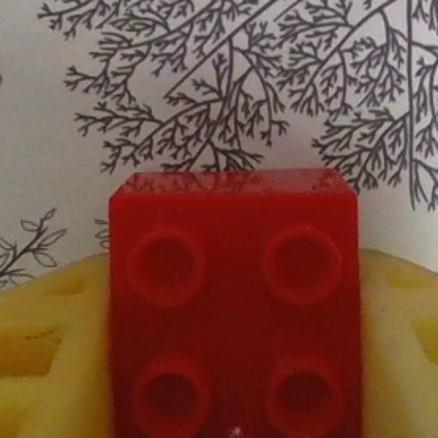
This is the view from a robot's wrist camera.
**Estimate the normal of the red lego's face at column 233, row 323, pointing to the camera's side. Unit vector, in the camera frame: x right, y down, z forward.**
x=-0.03, y=0.23, z=-0.97

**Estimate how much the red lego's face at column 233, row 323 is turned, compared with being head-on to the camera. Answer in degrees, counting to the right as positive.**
-1

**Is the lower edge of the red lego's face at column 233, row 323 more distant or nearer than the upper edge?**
more distant

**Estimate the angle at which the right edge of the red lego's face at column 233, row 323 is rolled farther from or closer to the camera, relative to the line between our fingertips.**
0°

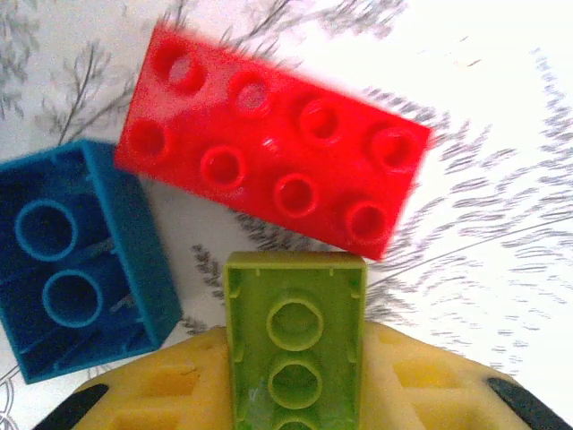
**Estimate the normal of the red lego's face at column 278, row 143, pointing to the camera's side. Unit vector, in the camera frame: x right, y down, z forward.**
x=0.00, y=0.15, z=-0.99

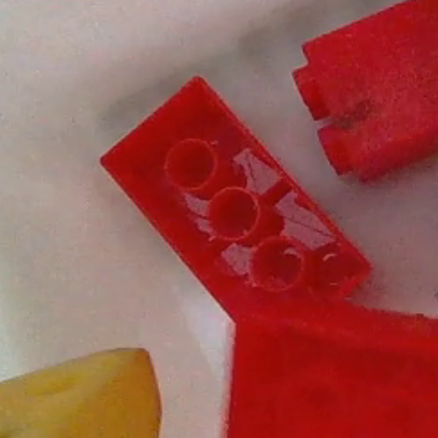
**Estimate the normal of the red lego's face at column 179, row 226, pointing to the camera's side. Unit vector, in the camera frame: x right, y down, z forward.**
x=-0.24, y=-0.11, z=-0.97

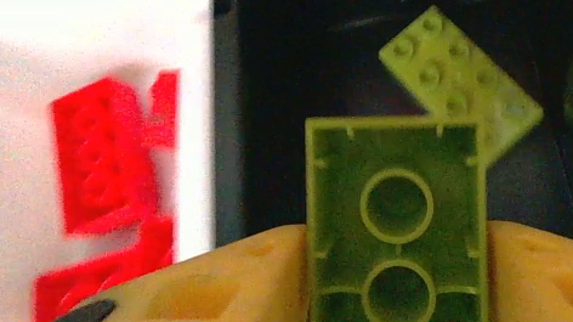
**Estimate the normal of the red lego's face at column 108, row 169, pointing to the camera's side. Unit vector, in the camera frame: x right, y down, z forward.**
x=-0.31, y=-0.13, z=-0.94

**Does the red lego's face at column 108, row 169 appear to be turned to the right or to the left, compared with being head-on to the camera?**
to the left

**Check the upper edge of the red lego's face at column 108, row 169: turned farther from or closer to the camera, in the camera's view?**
farther from the camera

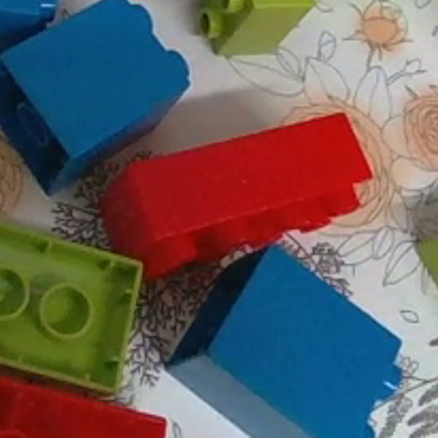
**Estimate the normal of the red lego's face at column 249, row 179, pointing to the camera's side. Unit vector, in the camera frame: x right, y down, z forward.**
x=0.36, y=-0.24, z=-0.90

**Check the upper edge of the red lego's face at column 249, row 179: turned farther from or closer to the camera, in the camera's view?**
farther from the camera

